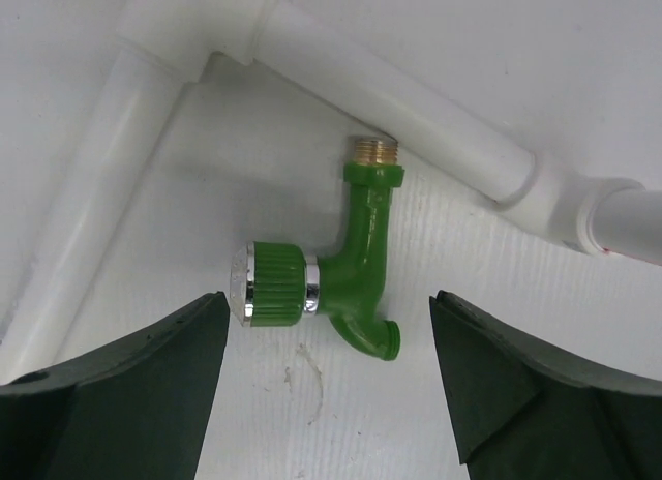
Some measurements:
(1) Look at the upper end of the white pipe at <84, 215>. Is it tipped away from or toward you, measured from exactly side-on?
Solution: Toward.
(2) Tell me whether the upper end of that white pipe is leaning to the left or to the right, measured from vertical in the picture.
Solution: Right.
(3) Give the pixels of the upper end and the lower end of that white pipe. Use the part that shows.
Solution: <147, 60> and <16, 384>
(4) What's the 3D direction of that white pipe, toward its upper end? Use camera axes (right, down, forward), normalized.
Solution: [0.49, -0.85, -0.20]
